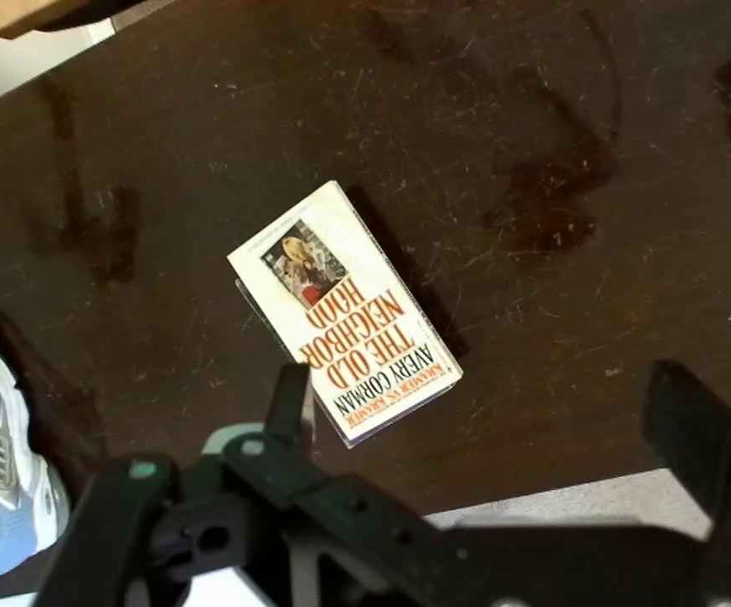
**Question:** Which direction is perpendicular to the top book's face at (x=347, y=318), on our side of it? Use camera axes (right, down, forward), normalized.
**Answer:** (-0.27, 0.16, -0.95)

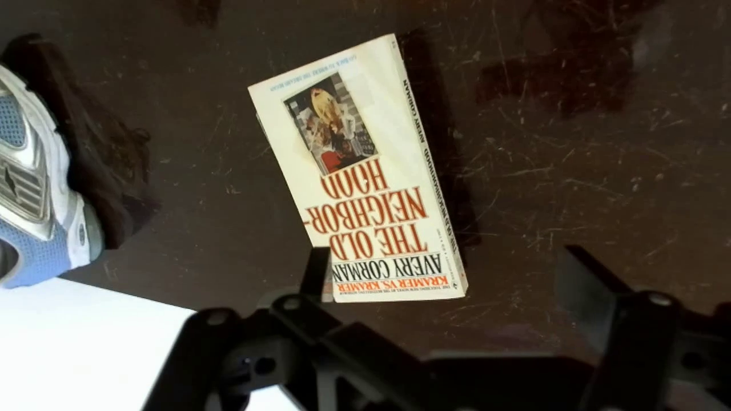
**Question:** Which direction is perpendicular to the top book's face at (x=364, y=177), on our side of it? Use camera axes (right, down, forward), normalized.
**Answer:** (-0.39, 0.38, -0.84)

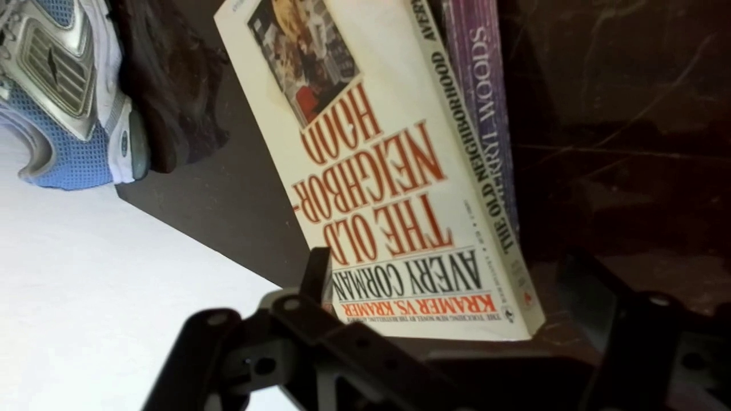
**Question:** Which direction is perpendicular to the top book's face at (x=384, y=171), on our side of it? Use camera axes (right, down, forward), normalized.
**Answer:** (-0.68, 0.29, -0.68)

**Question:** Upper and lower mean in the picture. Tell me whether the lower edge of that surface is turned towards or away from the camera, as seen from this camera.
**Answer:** away

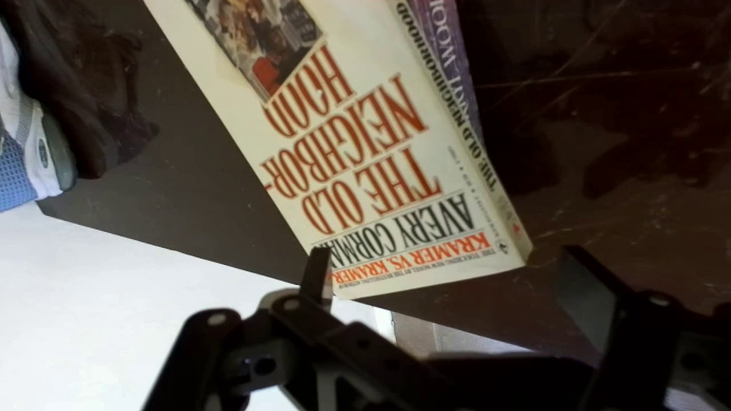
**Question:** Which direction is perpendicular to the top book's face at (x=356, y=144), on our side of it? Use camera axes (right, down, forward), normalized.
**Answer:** (-0.51, 0.44, -0.74)

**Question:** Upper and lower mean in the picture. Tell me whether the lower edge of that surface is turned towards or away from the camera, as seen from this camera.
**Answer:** away

